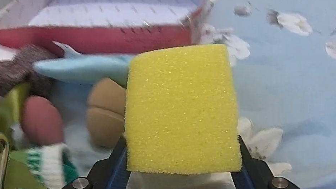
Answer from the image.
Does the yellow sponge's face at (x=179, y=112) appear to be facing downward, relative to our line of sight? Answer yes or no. no
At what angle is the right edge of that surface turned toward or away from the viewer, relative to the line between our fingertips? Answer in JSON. {"direction": "toward", "degrees": 8}
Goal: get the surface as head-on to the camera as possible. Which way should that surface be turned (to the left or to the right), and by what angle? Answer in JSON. {"turn": "right", "degrees": 9}
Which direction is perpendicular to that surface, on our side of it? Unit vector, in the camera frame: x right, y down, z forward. [-0.19, -0.36, -0.91]
